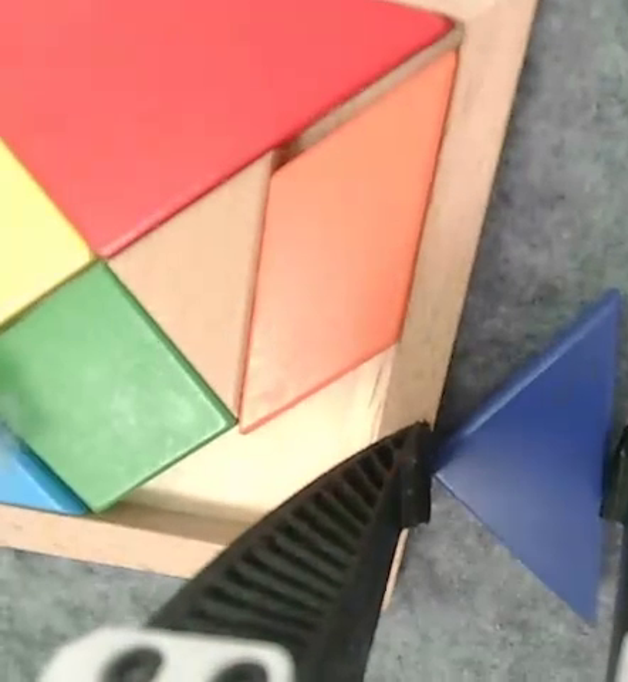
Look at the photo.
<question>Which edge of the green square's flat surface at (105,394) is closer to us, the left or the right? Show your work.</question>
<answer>Normal (right, down, forward): (-0.26, 0.31, -0.91)
Result: Right.</answer>
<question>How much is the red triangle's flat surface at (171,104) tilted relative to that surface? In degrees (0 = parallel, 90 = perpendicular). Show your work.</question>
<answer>Normal (right, down, forward): (-0.27, 0.30, -0.91)
Other normal: (-0.26, 0.31, -0.91)
Result: 1 degree.</answer>
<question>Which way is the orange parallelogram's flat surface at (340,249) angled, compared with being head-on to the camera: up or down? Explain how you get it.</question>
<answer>Normal (right, down, forward): (-0.27, 0.32, -0.91)
Result: Down.</answer>
